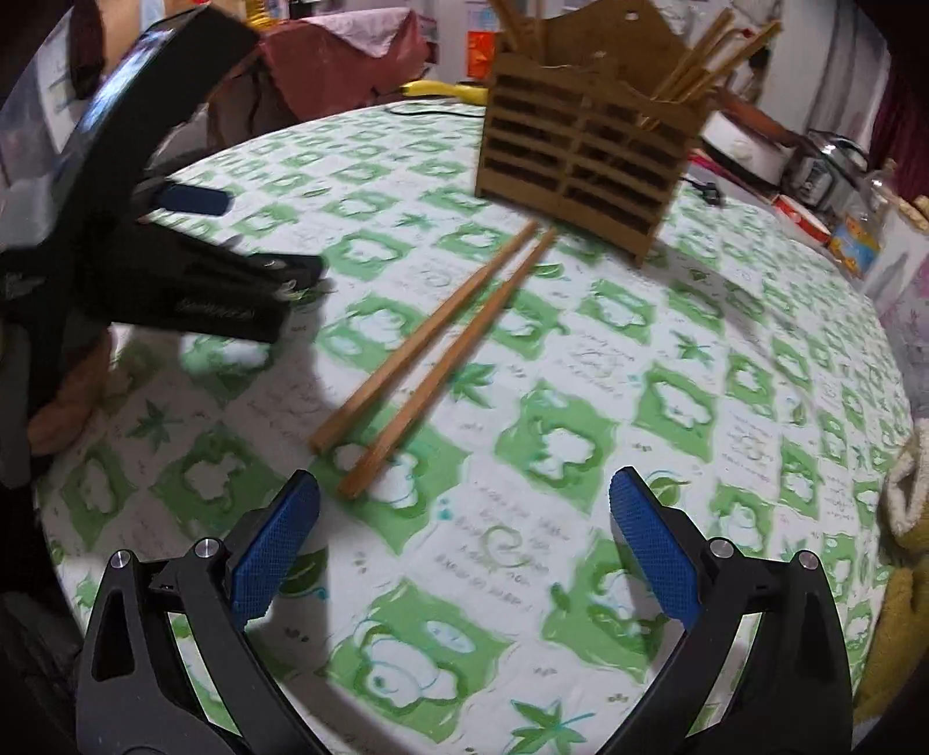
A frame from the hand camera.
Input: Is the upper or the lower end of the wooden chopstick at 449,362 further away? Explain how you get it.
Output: Ends: upper 556,229; lower 344,497
Axis, lower to upper (right, down, forward): [0.49, -0.67, 0.55]
Result: the upper end
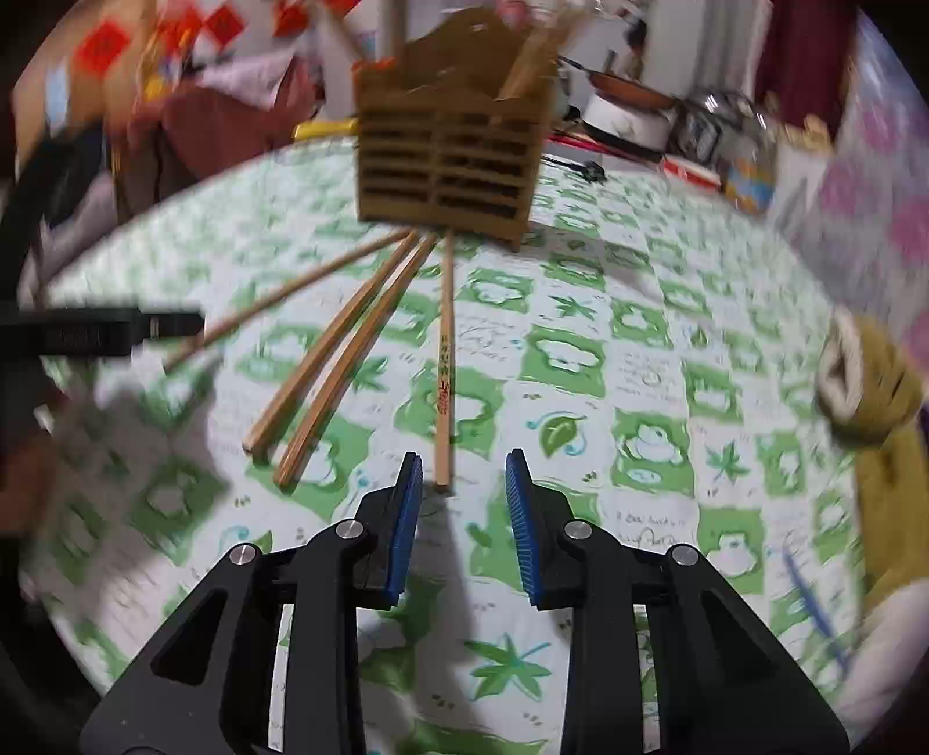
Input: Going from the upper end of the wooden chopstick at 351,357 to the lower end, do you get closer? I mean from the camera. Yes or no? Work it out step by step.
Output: Ends: lower 278,486; upper 435,233
Axis, upper to lower (right, down, forward): [-0.23, 0.72, -0.66]
Result: yes
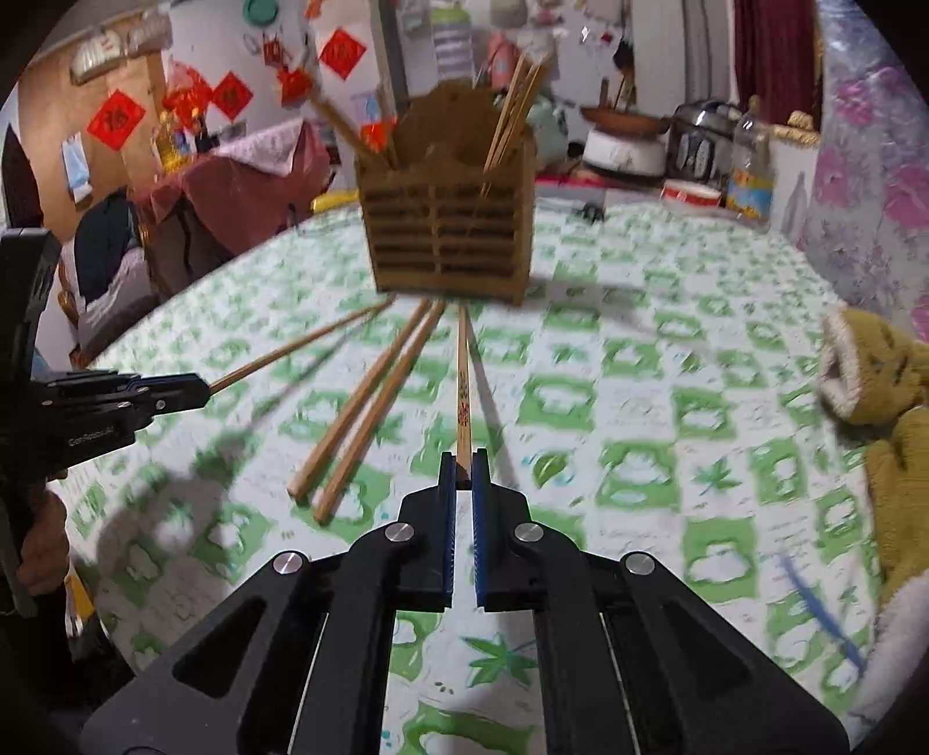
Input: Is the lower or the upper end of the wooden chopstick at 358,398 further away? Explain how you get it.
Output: Ends: upper 429,301; lower 293,497
Axis, lower to upper (right, down, forward): [0.27, -0.62, 0.73]
Result: the upper end
